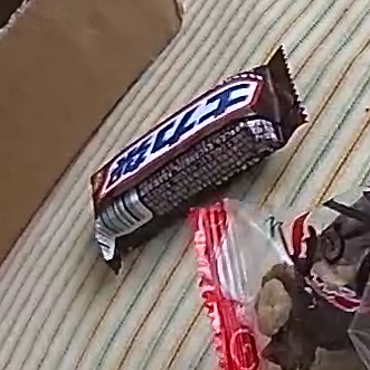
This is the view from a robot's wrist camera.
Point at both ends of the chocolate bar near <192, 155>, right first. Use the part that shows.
<302, 80> and <86, 236>
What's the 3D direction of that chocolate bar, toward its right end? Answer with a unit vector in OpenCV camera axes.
(0.79, -0.56, -0.23)
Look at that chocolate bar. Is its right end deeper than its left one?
no
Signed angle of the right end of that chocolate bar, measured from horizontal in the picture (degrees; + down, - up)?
-36
